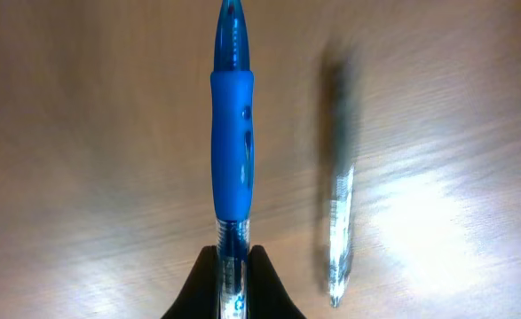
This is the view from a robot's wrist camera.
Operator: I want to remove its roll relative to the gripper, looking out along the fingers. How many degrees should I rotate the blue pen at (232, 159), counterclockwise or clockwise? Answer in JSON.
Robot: {"turn": "none", "degrees": 0}
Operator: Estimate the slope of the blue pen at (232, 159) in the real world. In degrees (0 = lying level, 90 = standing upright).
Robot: 2 deg
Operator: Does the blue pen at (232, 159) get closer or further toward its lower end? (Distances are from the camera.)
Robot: further
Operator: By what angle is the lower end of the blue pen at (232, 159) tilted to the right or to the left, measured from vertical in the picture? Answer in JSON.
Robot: {"direction": "none", "degrees": 0}
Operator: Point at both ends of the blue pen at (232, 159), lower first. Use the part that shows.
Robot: (233, 318) and (232, 0)
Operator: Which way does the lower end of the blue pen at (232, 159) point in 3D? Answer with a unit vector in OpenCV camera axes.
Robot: (-0.02, 0.97, 0.25)
